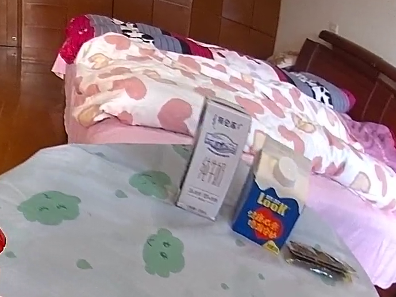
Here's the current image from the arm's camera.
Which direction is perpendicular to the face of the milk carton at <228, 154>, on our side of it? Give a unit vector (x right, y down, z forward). x=0.02, y=0.39, z=-0.92
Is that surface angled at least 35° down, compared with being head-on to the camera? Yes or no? No.
